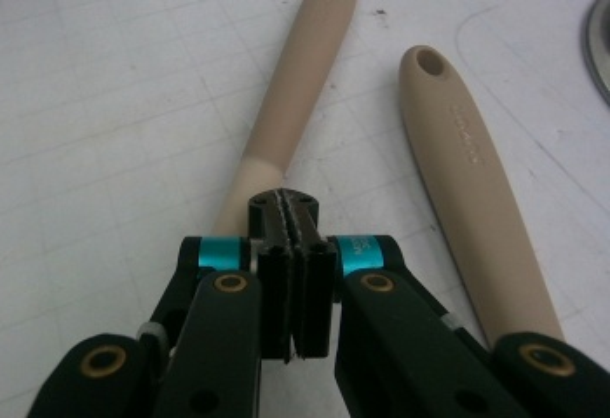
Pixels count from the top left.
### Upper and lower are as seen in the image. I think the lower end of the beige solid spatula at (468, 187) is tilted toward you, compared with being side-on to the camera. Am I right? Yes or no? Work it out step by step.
Ends: lower (525, 342); upper (416, 46)
Axis, upper to lower (right, down, forward): [0.14, 0.90, -0.41]
Result: Yes.

